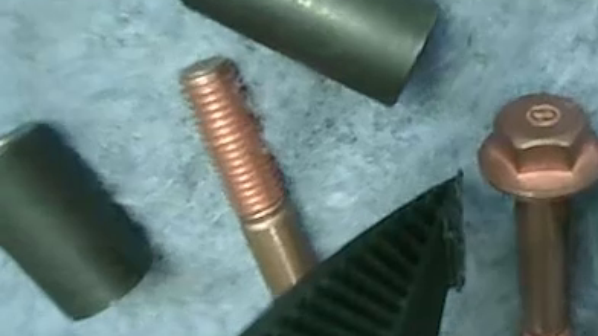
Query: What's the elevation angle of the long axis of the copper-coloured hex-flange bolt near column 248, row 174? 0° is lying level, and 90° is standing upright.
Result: 2 degrees.
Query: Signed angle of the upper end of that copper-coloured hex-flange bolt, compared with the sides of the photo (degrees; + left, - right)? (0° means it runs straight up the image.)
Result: 24
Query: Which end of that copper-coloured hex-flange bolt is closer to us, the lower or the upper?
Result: Upper.
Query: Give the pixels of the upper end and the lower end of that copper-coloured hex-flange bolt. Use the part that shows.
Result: column 198, row 62 and column 298, row 285
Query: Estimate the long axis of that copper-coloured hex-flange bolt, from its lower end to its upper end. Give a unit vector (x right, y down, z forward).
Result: (-0.35, -0.86, -0.37)
